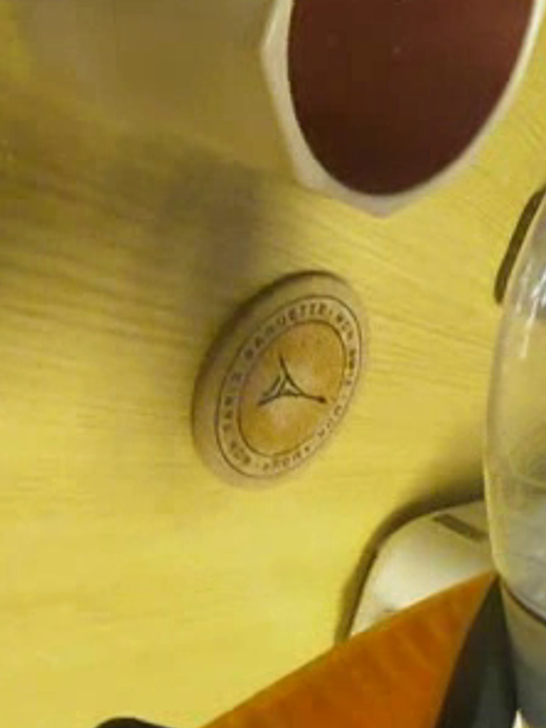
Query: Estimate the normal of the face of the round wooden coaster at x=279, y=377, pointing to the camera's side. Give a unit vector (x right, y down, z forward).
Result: x=0.72, y=0.32, z=-0.61
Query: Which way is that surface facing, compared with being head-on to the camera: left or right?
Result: Right
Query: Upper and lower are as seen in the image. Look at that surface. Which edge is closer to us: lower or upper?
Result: The upper edge
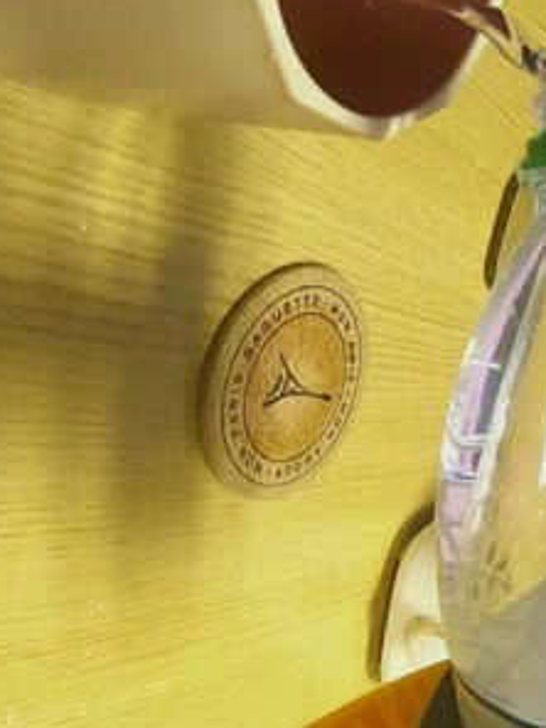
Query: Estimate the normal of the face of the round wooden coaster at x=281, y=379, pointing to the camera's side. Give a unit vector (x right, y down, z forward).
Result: x=0.75, y=0.16, z=-0.64
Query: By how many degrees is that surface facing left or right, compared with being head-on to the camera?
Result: 50° right
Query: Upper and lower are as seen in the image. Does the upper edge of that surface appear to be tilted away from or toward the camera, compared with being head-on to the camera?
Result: Toward the camera
